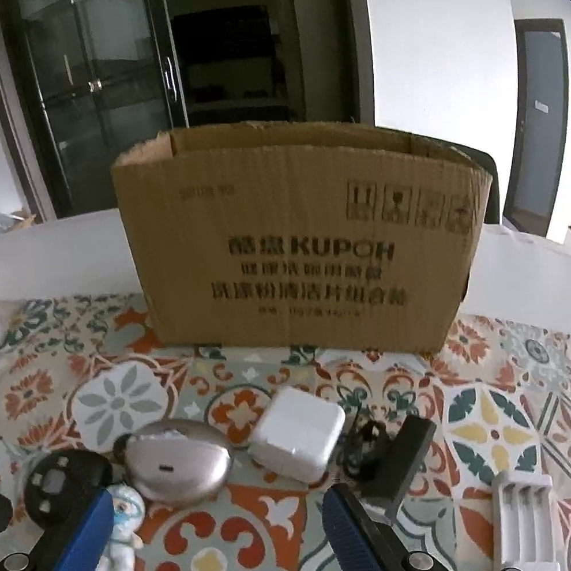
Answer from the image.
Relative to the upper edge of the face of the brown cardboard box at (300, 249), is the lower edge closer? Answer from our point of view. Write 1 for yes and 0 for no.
0
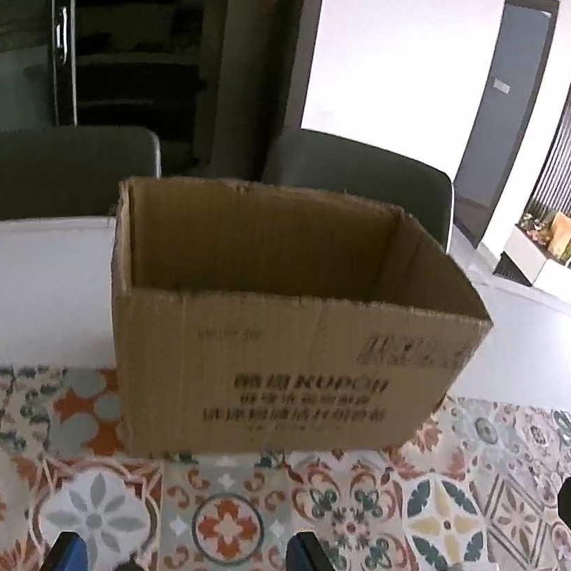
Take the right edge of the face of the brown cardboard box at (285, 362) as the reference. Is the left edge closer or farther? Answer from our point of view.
closer
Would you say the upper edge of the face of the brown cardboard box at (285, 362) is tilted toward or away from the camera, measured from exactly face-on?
toward
